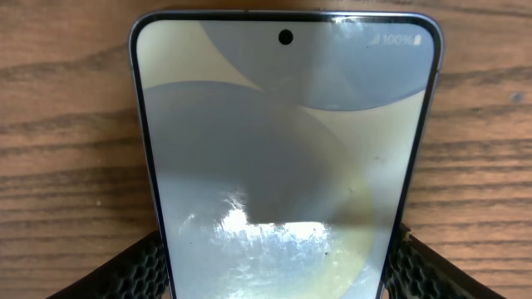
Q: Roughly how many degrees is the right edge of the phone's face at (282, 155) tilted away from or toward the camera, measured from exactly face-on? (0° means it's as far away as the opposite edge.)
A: 3 deg away
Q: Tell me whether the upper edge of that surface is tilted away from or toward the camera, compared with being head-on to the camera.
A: toward
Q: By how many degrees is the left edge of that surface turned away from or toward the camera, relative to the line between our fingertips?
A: 0 deg
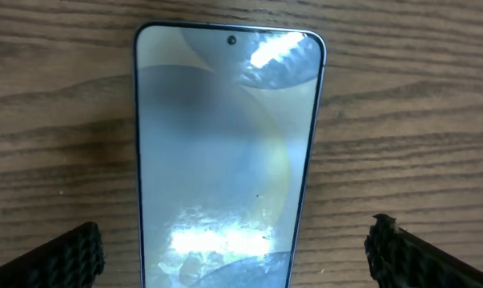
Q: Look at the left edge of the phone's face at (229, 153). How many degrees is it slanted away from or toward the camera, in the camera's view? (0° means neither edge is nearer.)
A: 3 deg toward
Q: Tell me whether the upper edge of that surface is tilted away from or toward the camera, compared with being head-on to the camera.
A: toward
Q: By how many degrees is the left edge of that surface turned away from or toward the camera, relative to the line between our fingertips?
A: 2 deg toward
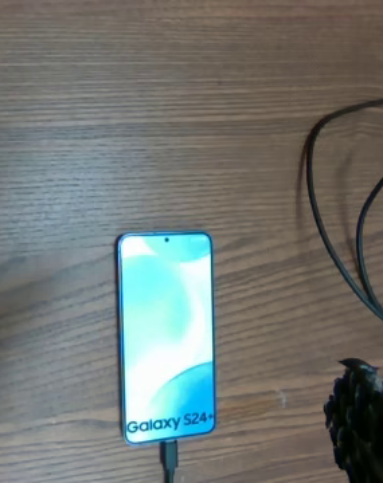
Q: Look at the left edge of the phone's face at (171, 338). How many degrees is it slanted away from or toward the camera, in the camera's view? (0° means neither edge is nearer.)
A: 23 deg toward
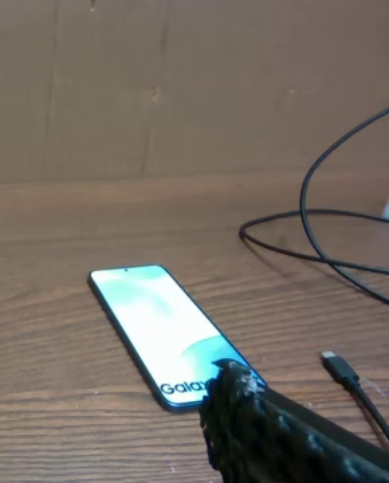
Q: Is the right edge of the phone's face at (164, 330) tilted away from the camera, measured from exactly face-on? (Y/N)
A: Y
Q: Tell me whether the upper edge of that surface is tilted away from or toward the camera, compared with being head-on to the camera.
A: away
